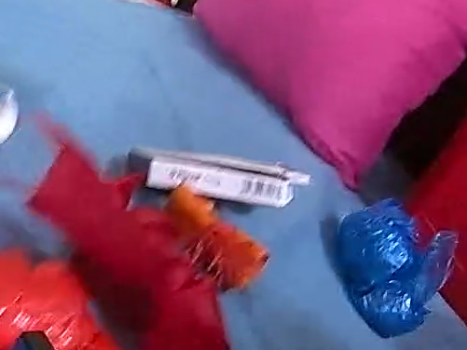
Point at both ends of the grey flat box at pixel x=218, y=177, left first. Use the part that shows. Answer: x=126, y=164 and x=308, y=192
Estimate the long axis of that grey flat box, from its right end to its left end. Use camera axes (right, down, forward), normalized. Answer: (-0.85, -0.12, -0.52)
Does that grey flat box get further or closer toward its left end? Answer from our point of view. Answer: closer
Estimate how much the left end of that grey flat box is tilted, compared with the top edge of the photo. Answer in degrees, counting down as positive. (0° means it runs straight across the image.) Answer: -9
